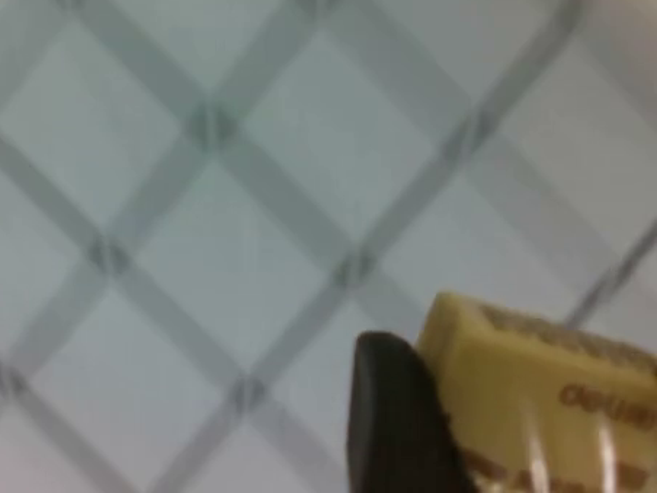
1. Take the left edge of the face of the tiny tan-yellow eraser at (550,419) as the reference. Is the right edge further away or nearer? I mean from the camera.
further away
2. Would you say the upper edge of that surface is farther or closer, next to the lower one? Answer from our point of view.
closer
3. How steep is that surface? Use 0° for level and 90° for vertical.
8 degrees
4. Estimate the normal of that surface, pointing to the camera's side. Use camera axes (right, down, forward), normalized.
(0.24, 0.14, -0.96)
